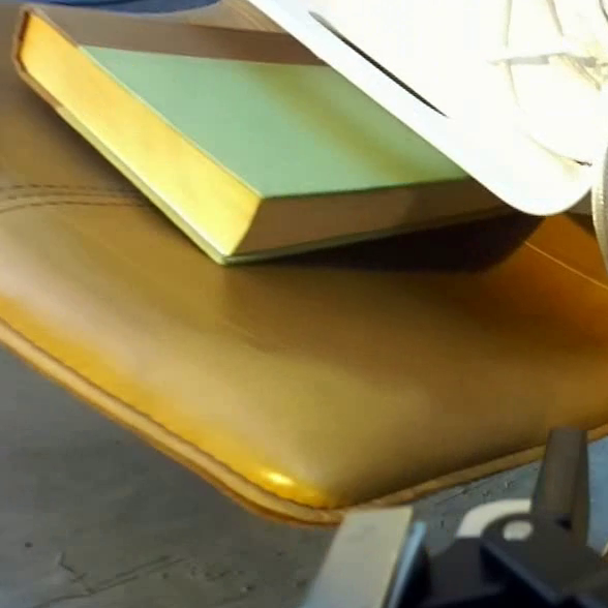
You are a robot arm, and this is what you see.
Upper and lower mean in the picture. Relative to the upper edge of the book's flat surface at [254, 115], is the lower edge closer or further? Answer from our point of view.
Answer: closer
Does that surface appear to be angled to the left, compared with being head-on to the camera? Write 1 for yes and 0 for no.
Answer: 0
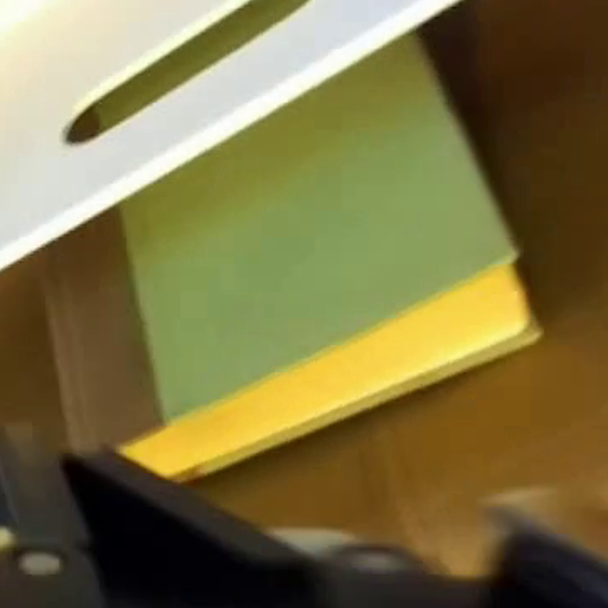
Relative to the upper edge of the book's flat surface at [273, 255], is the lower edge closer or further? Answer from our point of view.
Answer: closer
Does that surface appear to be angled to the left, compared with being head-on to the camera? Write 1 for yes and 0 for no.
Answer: 1
